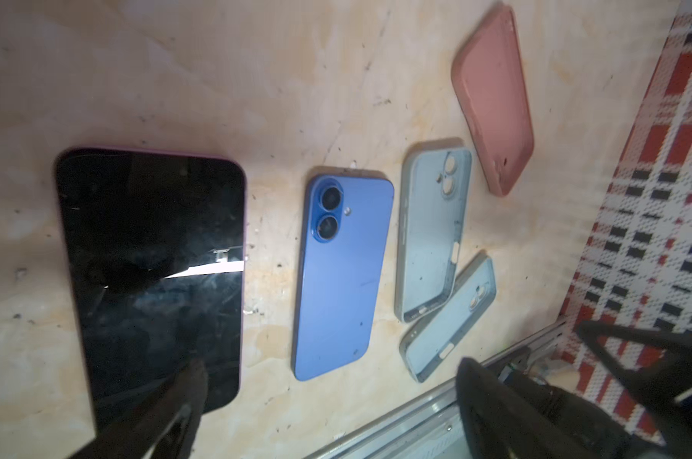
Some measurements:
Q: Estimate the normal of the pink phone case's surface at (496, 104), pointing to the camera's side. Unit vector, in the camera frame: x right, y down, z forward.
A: x=0.57, y=0.29, z=-0.77
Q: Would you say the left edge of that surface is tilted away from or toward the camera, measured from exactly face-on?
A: toward
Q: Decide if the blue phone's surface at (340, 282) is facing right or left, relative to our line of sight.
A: right
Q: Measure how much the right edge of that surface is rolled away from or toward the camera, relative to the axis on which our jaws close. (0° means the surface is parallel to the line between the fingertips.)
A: 30 degrees away
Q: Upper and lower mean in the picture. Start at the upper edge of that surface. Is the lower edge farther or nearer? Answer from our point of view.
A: farther
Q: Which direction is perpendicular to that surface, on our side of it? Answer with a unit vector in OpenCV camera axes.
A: x=0.56, y=0.30, z=-0.77
